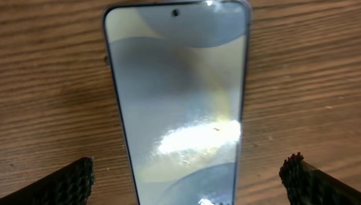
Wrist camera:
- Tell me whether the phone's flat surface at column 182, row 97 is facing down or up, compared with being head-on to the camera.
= Down.
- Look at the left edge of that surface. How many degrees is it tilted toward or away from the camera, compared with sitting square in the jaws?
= 2 deg toward the camera.
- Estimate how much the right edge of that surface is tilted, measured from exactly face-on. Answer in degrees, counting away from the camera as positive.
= 1
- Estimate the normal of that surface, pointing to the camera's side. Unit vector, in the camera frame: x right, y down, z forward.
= x=0.01, y=0.37, z=-0.93
